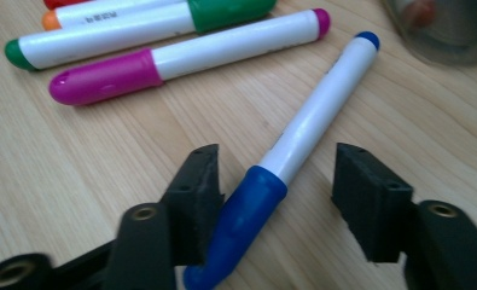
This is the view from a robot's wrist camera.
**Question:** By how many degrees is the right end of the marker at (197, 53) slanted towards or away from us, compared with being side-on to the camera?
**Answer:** 4° away

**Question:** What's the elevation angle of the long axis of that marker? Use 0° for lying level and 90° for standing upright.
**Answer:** 1°

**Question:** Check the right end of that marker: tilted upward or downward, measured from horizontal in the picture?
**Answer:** up

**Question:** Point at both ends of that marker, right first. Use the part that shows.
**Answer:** (329, 18) and (51, 94)

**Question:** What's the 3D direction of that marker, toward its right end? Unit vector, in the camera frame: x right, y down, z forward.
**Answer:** (0.94, -0.32, 0.09)

